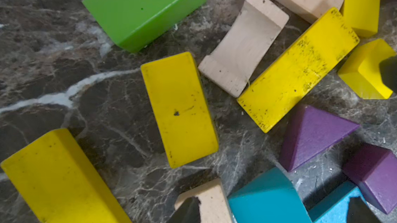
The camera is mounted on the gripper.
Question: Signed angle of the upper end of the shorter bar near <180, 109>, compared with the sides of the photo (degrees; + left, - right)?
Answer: 16

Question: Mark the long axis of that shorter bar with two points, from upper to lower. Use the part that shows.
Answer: <164, 57> and <195, 161>

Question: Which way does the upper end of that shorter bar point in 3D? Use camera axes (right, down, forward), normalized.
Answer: [-0.31, -0.95, -0.01]

